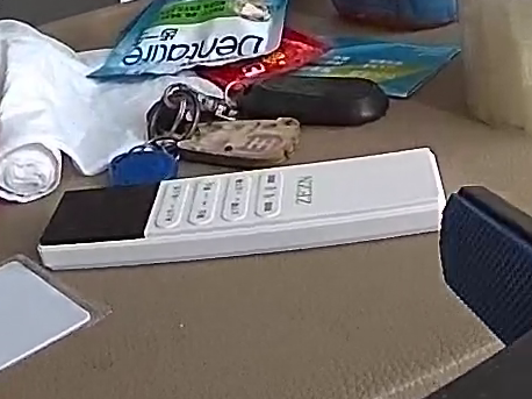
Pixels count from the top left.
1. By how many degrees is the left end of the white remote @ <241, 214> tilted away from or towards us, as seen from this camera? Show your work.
Ends: left <38, 235>; right <443, 185>
Axis, right to left (right, down, forward): (-0.99, 0.12, 0.10)
Result: 8 degrees away from us
